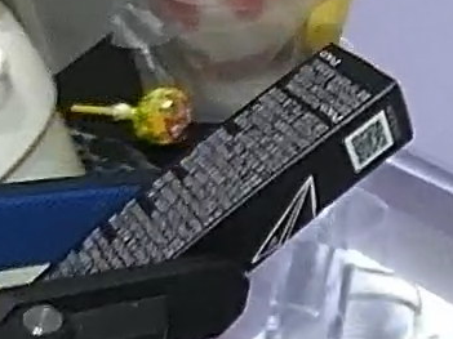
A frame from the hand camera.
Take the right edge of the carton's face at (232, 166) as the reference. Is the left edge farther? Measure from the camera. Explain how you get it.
Normal (right, down, forward): x=-0.39, y=-0.64, z=-0.66
Result: yes

